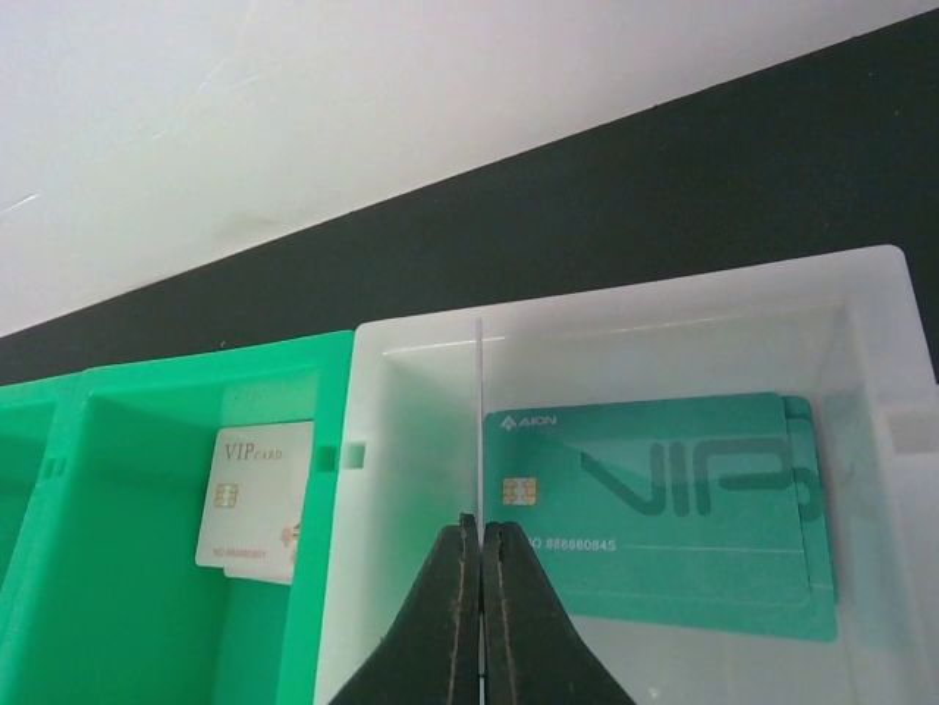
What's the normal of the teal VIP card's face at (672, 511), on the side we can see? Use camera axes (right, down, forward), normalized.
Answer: [-0.41, -0.30, -0.86]
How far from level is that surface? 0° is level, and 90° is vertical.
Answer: 4°
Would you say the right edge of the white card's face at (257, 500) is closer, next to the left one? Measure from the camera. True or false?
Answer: true
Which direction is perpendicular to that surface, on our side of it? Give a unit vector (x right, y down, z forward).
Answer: [-0.39, -0.29, -0.87]
